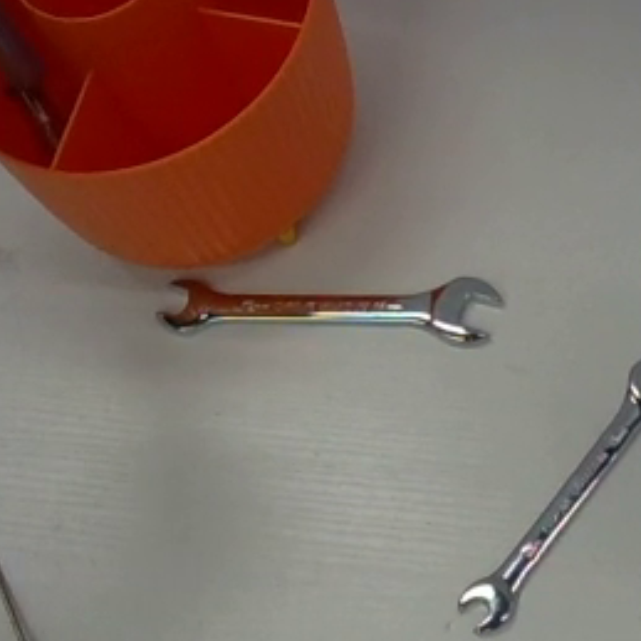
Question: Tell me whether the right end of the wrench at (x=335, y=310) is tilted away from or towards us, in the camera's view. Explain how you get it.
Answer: Ends: right (x=503, y=313); left (x=161, y=307)
Axis, left to right (right, down, forward): (0.97, 0.01, -0.26)
Result: Towards.

